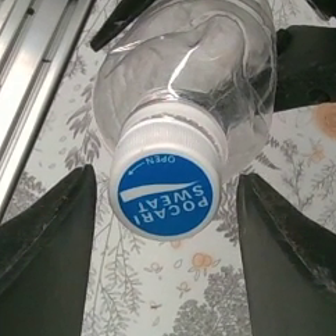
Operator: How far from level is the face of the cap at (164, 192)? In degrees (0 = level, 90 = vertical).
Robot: 43°
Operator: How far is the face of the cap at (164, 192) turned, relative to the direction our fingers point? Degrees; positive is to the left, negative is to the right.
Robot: -1
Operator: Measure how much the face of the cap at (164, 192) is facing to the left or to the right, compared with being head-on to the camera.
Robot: 0°
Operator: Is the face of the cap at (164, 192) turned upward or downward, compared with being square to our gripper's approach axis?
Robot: upward
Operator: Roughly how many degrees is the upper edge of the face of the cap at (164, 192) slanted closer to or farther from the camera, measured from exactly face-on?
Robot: 31° closer to the camera
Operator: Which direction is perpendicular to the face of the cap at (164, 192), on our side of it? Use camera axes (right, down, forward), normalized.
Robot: [0.00, 0.48, -0.88]
